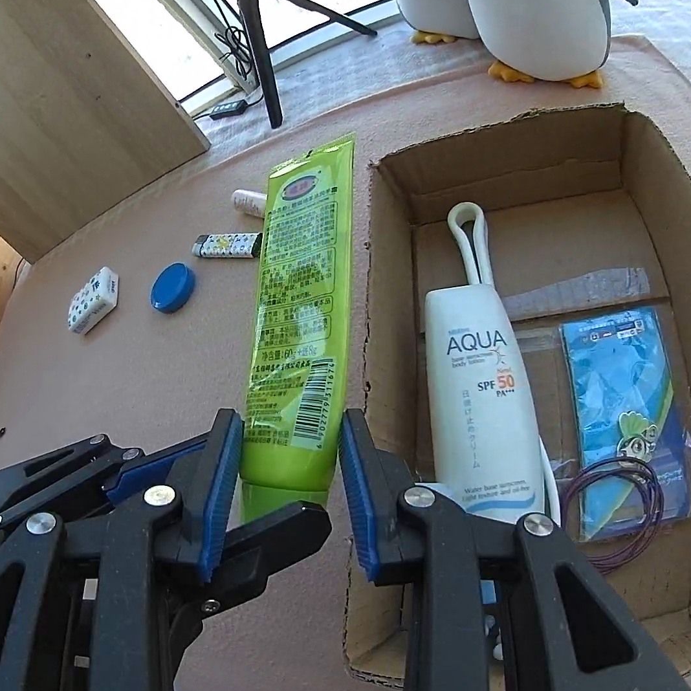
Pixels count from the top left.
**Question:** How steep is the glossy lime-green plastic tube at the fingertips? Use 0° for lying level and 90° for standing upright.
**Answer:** 7°.

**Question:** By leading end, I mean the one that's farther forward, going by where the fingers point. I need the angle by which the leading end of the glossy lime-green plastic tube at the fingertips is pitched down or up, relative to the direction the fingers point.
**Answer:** Up by 56°.

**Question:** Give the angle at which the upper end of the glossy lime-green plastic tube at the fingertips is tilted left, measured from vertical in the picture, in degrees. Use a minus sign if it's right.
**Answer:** -4

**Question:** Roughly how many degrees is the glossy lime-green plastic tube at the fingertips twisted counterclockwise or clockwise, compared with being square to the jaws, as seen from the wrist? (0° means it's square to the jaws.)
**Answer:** Clockwise by 5°.

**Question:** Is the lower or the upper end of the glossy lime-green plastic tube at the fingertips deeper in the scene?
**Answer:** The upper end.

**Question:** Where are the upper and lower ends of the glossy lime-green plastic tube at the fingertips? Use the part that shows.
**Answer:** x=312, y=131 and x=286, y=528

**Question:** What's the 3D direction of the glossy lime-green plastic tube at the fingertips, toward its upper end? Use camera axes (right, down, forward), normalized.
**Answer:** (0.03, -0.96, 0.27)

